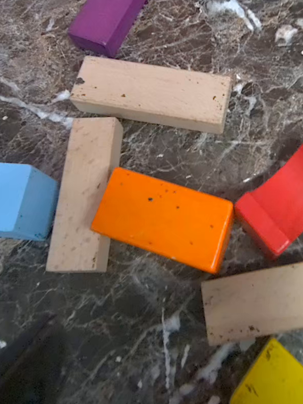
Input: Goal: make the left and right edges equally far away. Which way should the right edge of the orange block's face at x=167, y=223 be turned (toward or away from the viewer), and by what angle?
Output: turn it 13 deg away from the viewer
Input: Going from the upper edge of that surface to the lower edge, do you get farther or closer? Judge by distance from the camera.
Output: closer
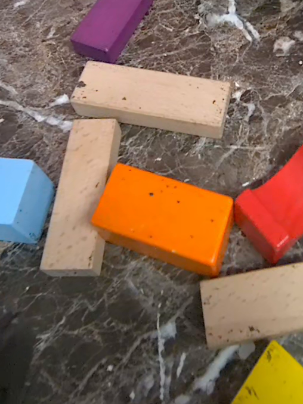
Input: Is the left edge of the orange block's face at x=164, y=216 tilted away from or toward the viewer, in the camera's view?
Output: away from the viewer
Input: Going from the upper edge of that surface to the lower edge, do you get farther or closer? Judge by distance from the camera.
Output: closer
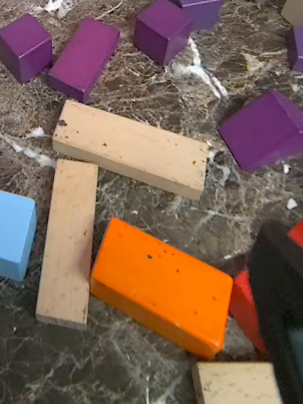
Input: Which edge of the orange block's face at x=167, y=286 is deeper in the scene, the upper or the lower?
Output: the upper edge
